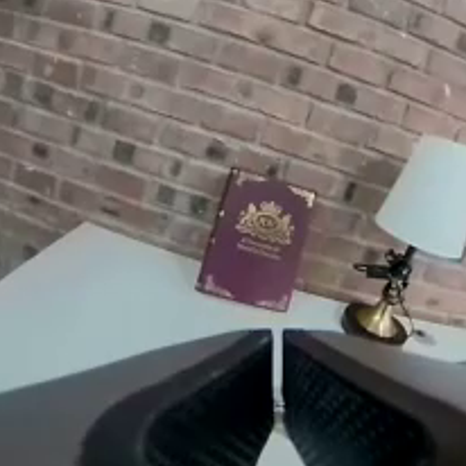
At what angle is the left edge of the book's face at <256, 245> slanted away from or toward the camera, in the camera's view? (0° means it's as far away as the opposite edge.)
9 degrees toward the camera
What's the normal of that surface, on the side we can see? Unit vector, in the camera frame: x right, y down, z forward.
(0.08, -0.02, -1.00)
